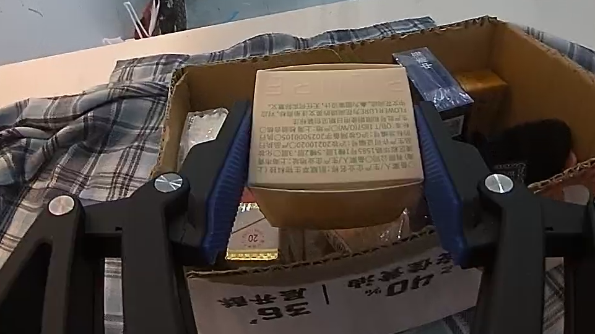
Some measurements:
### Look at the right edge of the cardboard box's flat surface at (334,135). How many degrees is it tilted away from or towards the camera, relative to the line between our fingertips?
0 degrees

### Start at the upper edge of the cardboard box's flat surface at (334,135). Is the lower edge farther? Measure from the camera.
no

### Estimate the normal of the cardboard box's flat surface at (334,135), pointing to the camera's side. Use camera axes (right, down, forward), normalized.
x=-0.06, y=-0.36, z=-0.93

